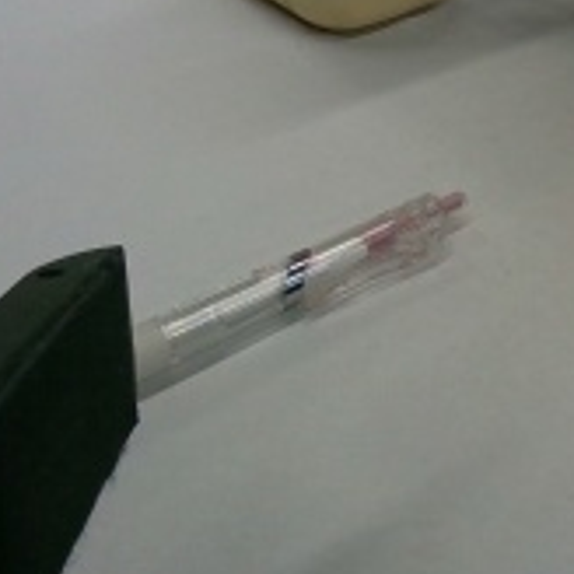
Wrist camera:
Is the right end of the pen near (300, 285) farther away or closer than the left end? Farther away
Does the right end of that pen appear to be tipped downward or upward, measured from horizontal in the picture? Upward
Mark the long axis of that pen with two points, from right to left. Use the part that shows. (468, 206) and (125, 367)
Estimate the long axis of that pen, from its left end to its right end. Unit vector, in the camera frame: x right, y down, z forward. (0.82, -0.38, 0.43)
